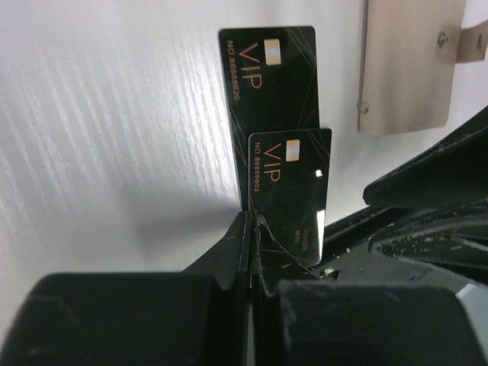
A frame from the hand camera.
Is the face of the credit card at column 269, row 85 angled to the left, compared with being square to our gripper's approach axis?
no
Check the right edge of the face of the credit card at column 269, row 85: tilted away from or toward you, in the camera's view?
away from me
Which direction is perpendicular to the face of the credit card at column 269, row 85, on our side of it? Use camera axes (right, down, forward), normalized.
[0.48, 0.23, -0.84]
